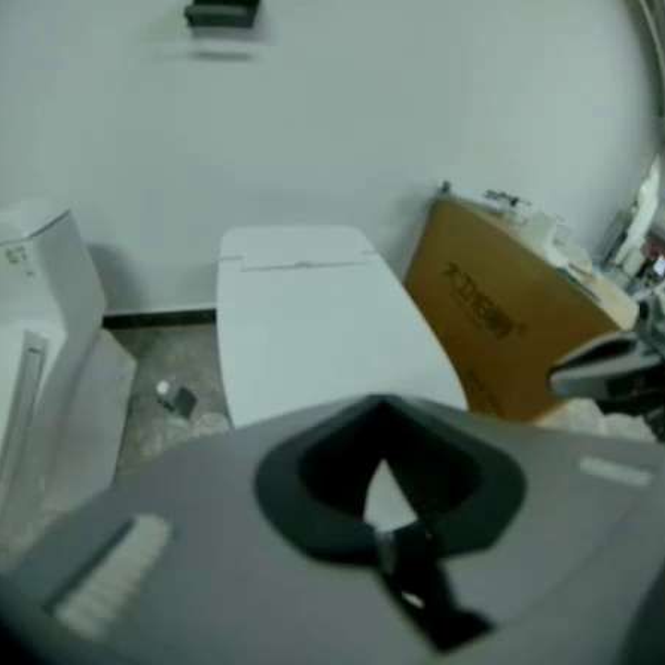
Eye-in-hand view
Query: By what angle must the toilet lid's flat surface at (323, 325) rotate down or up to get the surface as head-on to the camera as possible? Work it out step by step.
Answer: Normal (right, down, forward): [0.13, -0.59, -0.80]
Result: Turn it down by 38°.
